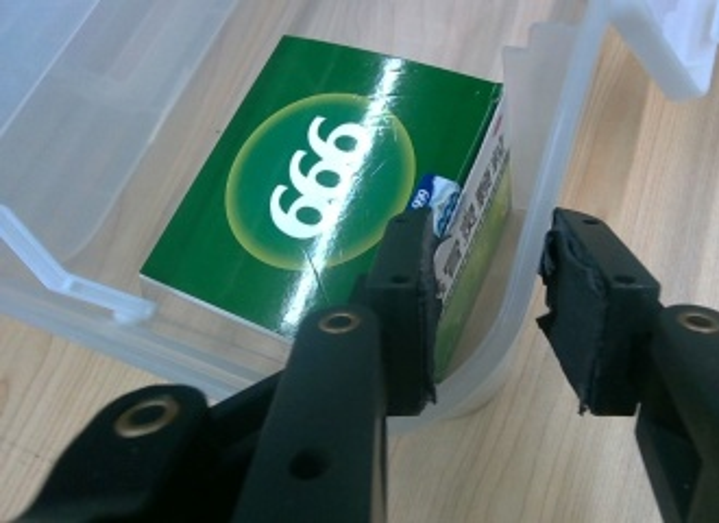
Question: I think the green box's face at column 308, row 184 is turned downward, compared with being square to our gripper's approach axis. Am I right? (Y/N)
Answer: N

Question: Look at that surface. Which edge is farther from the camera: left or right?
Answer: left

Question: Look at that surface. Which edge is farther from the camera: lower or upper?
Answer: upper

